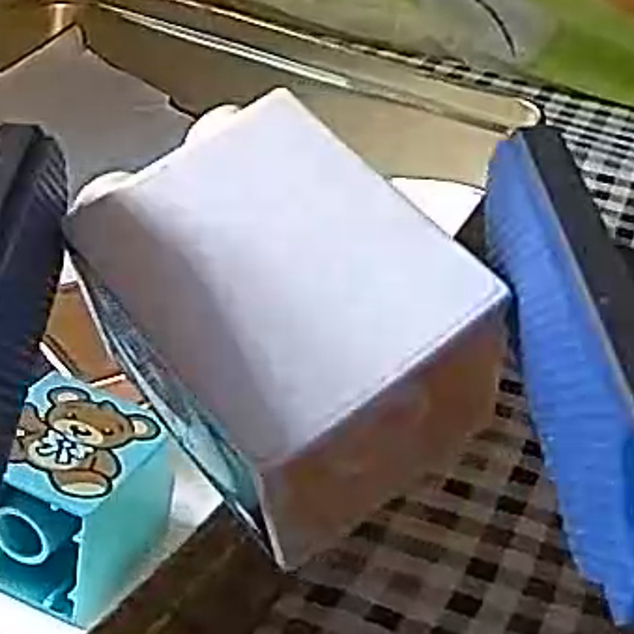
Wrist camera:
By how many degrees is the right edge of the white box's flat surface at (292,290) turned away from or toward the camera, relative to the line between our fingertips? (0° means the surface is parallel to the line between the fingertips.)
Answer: toward the camera by 5°
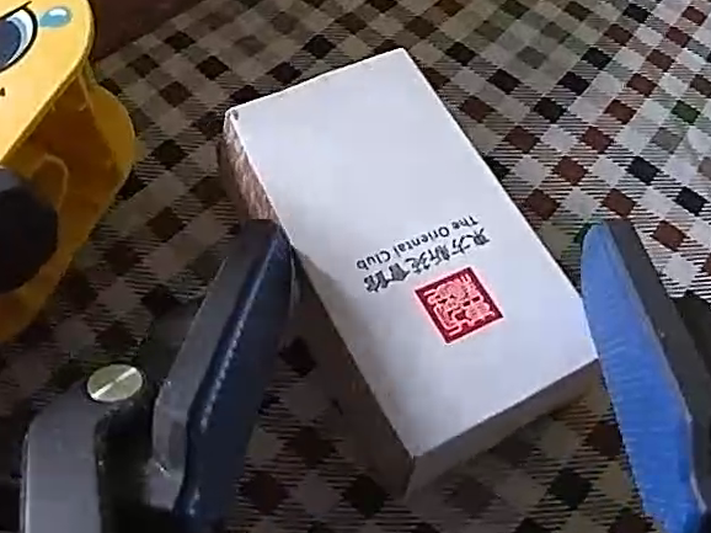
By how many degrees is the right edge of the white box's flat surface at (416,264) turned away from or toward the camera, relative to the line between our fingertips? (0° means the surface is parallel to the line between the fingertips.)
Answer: away from the camera by 6°
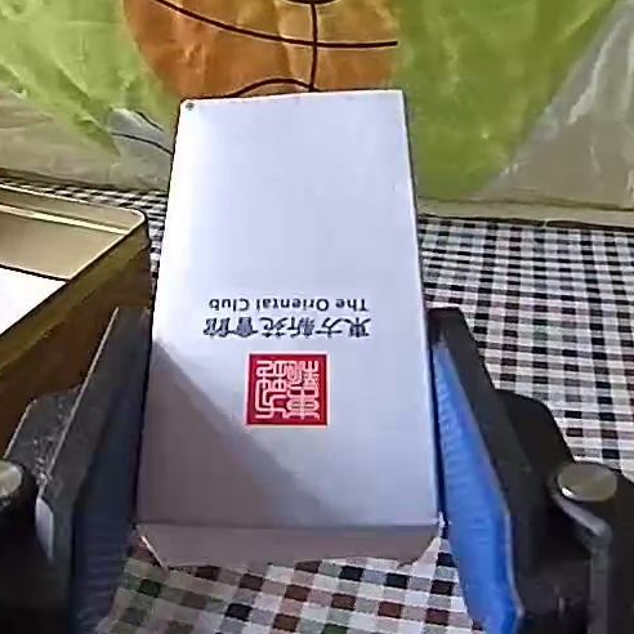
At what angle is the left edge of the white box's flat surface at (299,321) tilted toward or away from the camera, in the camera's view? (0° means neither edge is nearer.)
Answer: away from the camera by 4°
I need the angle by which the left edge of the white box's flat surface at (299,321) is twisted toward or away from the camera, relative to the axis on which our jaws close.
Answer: away from the camera by 4°
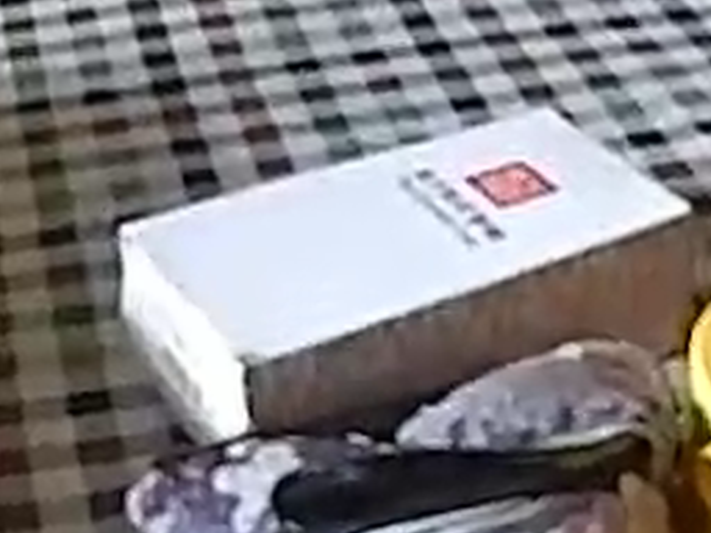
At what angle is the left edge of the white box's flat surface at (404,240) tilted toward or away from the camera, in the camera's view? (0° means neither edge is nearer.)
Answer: away from the camera by 2°
